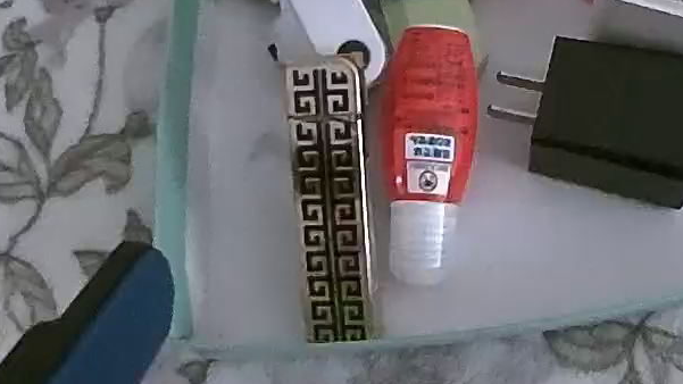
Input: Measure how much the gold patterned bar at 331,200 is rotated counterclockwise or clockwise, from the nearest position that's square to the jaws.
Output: CCW by 4°
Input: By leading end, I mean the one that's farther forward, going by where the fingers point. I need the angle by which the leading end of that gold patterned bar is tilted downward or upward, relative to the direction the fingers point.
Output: Up by 75°
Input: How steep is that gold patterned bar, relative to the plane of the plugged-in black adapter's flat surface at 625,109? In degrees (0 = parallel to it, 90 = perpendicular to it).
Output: 31°
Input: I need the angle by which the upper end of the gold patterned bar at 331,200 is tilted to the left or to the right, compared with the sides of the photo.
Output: Left by 5°
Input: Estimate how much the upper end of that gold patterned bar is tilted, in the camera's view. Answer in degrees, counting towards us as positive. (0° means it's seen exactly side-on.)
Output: 12
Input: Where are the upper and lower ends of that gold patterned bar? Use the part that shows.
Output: 319,57 and 346,341
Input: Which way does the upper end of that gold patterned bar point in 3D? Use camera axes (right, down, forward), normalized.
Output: x=-0.08, y=-0.98, z=-0.19
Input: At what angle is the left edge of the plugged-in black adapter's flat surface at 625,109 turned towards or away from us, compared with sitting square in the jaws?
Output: Away by 7°
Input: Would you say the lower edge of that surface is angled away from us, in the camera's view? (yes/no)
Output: No
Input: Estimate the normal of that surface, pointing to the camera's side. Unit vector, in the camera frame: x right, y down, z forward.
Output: x=-0.27, y=-0.33, z=-0.91
